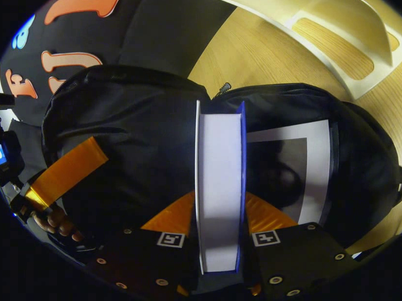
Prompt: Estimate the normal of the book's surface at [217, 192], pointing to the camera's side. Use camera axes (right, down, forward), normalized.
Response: [-0.07, -0.09, -0.99]

